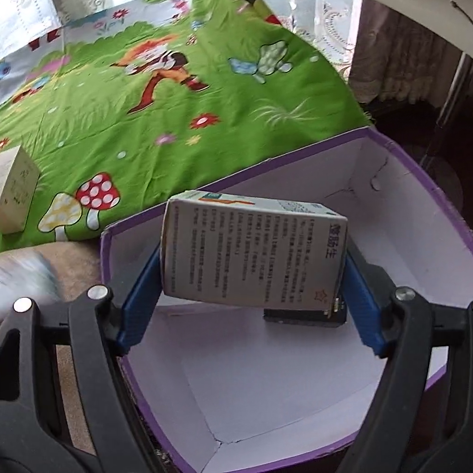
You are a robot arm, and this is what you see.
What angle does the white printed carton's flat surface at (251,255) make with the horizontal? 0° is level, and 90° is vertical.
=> 40 degrees
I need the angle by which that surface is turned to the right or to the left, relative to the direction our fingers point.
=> 1 degree right
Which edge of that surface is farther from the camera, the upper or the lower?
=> Lower
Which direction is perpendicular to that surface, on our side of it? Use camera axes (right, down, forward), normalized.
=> (-0.04, 0.24, -0.97)
